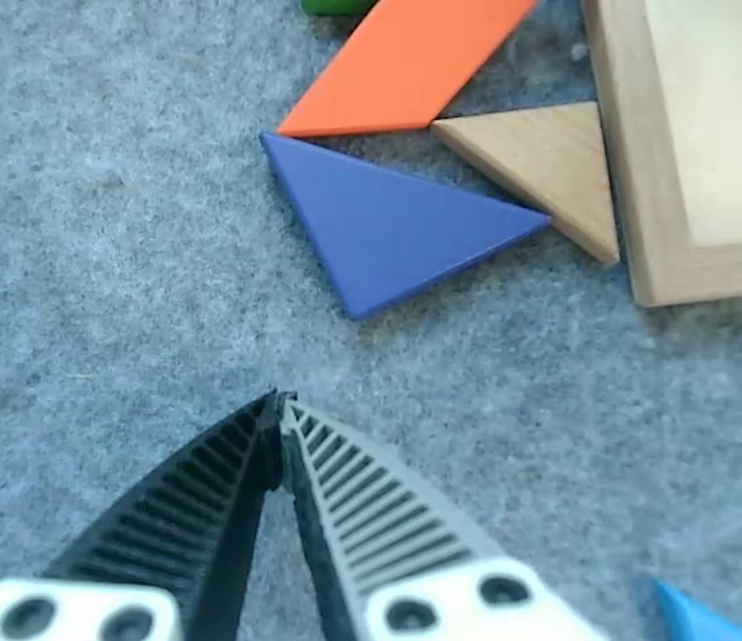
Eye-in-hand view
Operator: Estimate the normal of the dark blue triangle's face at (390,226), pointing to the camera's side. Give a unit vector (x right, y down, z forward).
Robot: x=0.00, y=-0.09, z=-1.00
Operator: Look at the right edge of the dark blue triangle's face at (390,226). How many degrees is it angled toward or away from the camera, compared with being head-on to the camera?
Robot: Away by 2 deg
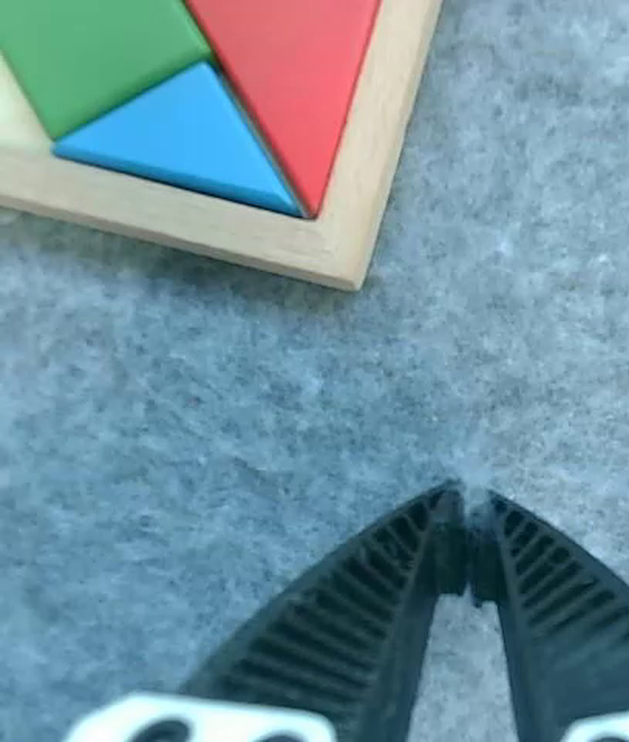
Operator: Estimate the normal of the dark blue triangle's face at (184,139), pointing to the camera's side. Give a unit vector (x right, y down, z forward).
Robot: x=-0.23, y=-0.13, z=-0.96
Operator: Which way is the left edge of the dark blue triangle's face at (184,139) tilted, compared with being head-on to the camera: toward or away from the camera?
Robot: Away
